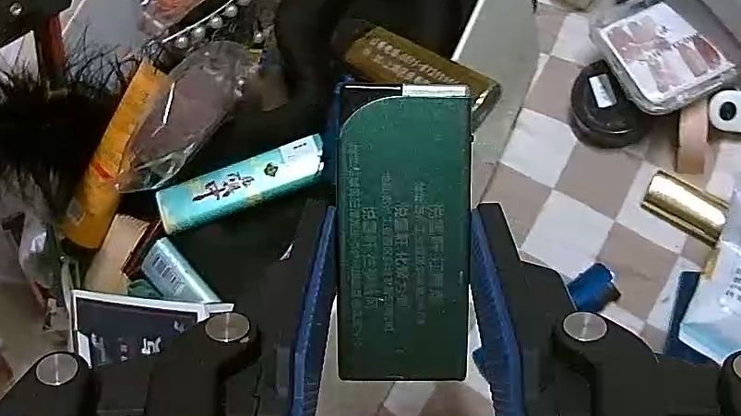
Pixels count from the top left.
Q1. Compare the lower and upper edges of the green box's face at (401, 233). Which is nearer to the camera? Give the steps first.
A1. Normal (right, down, forward): x=-0.03, y=0.15, z=-0.99
Result: Upper

